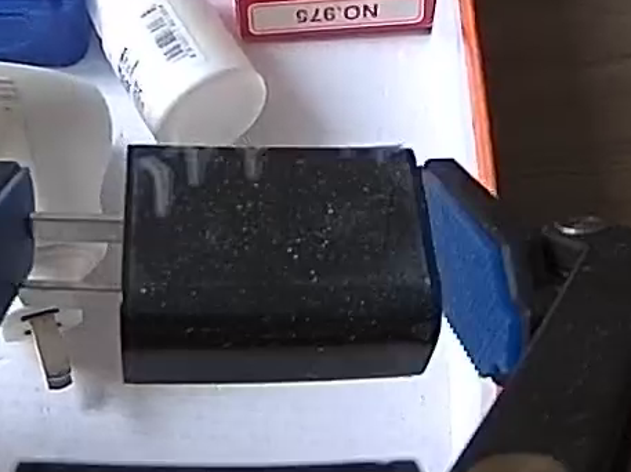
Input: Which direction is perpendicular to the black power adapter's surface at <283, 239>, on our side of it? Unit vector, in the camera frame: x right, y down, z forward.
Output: [0.09, -0.51, -0.86]
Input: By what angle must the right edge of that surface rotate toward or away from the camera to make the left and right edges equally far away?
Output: turn it 4 deg toward the camera
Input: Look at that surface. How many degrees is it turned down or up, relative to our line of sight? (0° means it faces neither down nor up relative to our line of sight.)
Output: 30 deg up
